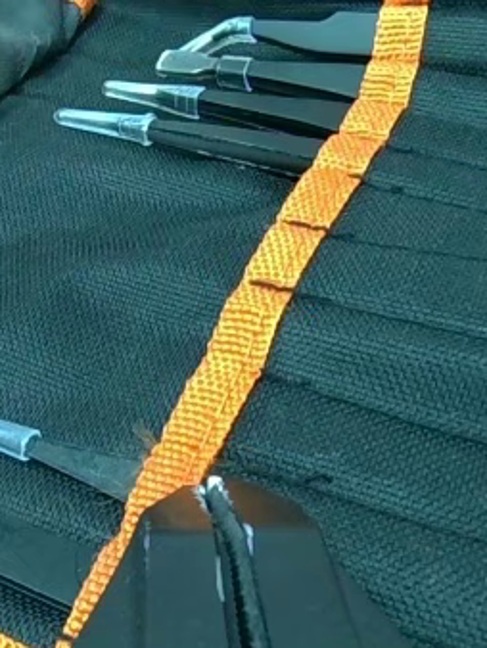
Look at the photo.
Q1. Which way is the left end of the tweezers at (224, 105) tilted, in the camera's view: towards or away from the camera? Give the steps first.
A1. Ends: left (104, 89); right (346, 122)
Axis, right to left (right, down, forward): [-0.92, -0.24, 0.30]
Result: Away.

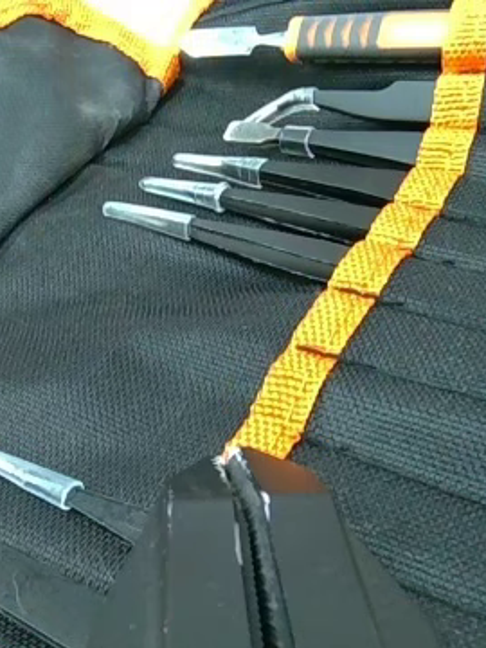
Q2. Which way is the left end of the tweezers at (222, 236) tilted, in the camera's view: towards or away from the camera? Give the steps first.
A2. Ends: left (103, 206); right (342, 266)
Axis, right to left (right, down, forward): [-0.87, -0.28, 0.42]
Result: Away.

